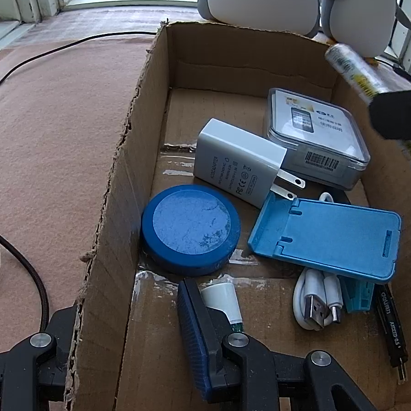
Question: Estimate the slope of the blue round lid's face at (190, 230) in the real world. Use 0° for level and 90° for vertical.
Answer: 2 deg.

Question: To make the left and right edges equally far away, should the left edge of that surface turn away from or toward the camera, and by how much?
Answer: Turn it 7 deg away from the camera.

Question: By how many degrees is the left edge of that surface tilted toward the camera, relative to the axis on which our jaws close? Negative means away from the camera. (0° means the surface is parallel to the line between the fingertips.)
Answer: -3

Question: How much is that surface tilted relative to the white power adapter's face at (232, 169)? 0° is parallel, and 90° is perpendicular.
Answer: 86 deg.

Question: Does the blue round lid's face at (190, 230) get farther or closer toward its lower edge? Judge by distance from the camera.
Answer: Closer.

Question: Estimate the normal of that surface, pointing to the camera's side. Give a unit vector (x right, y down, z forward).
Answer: x=0.15, y=-0.59, z=-0.79

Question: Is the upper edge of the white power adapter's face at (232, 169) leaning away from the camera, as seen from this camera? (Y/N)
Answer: N

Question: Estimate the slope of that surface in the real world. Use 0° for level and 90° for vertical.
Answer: 84 deg.

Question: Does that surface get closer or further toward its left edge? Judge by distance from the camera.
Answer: Further.

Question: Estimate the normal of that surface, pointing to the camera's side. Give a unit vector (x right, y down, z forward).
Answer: x=-0.44, y=0.62, z=-0.64

